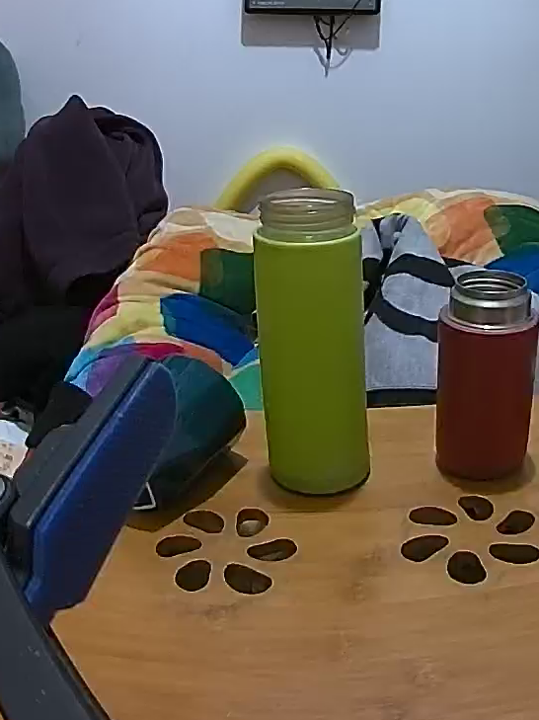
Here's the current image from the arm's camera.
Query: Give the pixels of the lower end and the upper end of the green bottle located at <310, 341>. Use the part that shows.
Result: <325, 494> and <300, 188>
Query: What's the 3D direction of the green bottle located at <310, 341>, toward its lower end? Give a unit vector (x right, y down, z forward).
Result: x=0.09, y=0.91, z=0.41
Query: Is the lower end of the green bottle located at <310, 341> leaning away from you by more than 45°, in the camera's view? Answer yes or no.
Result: no
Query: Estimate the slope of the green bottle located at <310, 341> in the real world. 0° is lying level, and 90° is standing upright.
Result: 88°
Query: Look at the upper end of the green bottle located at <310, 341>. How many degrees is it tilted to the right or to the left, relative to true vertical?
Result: 2° left
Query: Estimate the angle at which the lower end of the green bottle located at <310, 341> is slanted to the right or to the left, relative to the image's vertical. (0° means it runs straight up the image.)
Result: 5° right
